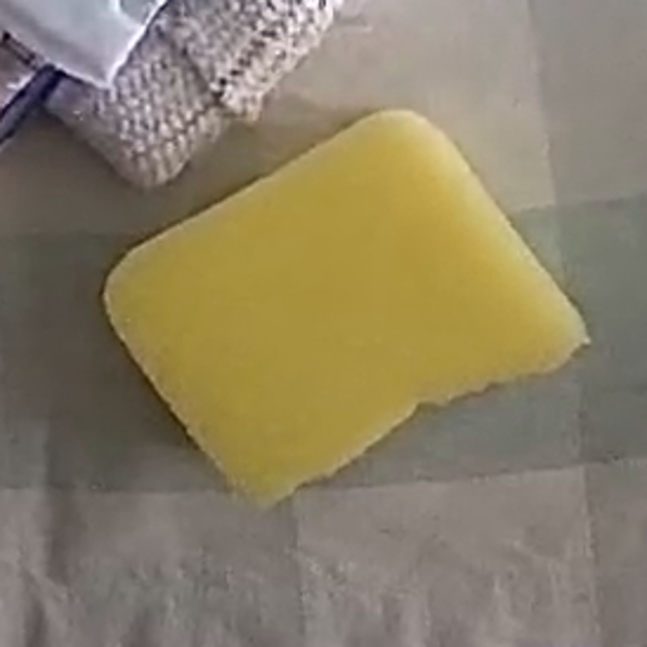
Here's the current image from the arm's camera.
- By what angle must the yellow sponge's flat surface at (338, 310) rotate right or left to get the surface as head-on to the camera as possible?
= turn it right by 3°
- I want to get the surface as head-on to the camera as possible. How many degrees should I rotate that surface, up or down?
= turn it up by 7°
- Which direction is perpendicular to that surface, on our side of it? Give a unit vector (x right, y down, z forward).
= [-0.06, 0.13, -0.99]
